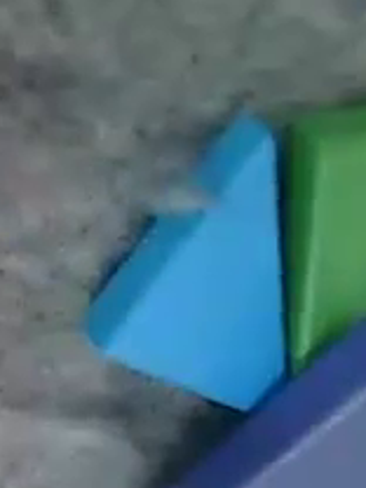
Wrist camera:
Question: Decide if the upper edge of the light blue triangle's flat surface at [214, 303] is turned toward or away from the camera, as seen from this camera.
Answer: toward the camera

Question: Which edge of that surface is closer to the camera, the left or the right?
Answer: the left edge

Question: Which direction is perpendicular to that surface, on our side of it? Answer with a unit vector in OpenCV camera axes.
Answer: (0.45, 0.47, -0.76)

